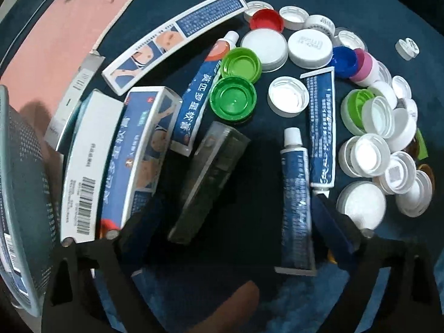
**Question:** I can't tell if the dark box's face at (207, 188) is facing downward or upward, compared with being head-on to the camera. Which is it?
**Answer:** downward

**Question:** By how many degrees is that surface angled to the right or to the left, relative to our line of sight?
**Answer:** 36° to the right

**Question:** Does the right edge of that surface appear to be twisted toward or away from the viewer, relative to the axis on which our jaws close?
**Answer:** away from the viewer

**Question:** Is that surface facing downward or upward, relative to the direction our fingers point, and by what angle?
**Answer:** 4° downward

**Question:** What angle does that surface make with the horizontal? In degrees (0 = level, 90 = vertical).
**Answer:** 51°

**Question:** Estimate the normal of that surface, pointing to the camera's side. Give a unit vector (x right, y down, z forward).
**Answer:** (0.59, 0.34, -0.73)

